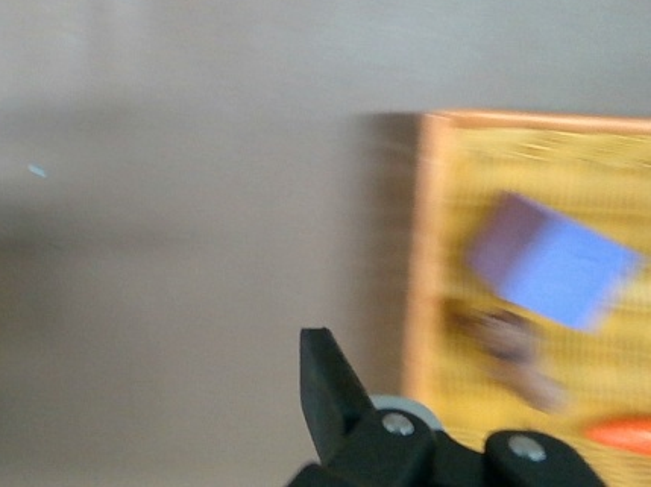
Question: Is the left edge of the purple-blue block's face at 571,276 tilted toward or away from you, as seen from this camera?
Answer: Toward me

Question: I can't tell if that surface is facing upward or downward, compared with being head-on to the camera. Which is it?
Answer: Downward

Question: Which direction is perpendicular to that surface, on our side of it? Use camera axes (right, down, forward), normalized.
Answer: (0.19, 0.34, -0.92)

